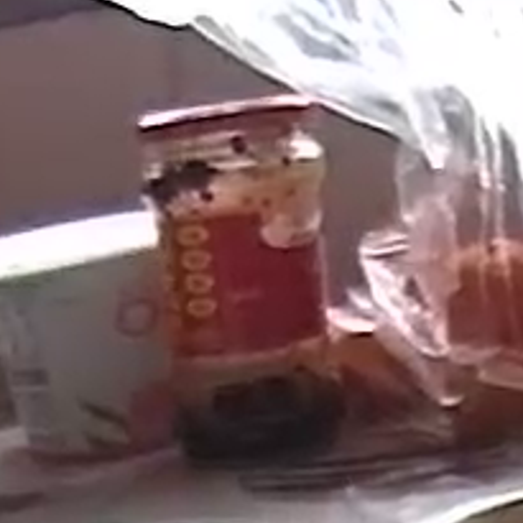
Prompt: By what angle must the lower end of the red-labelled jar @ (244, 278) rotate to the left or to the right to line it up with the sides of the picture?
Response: turn it 5° left

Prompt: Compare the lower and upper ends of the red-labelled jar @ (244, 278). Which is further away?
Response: lower

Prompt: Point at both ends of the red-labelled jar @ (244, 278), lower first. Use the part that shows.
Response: (261, 457) and (231, 100)

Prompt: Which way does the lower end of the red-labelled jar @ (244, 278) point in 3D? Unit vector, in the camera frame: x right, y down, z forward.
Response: [0.10, 0.99, 0.13]

